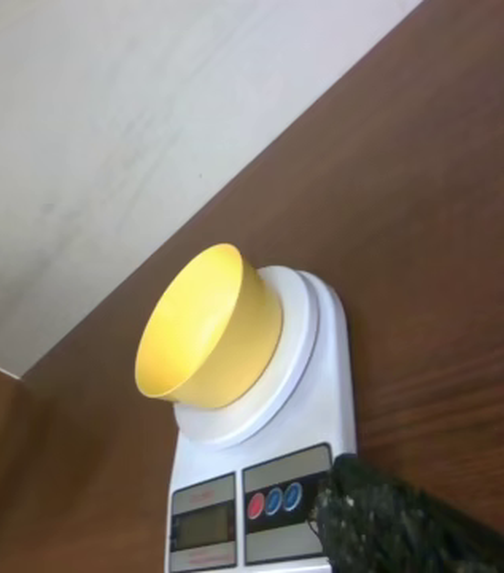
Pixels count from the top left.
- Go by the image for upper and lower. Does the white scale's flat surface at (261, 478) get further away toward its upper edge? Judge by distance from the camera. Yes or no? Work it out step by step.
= Normal (right, down, forward): (-0.74, -0.42, -0.53)
Result: yes
